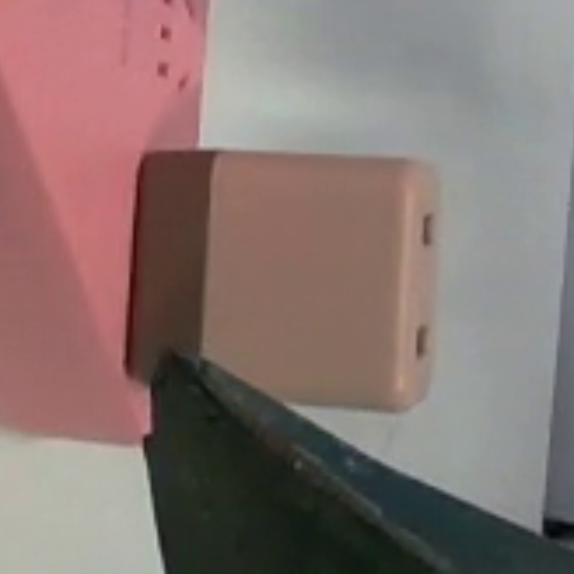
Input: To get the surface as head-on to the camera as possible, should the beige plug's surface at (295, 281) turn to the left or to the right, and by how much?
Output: Turn it right by 2°
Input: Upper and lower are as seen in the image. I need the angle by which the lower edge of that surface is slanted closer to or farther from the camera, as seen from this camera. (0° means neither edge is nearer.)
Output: Farther by 4°
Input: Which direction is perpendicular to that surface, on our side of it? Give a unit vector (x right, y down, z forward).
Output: x=-0.05, y=0.07, z=-1.00
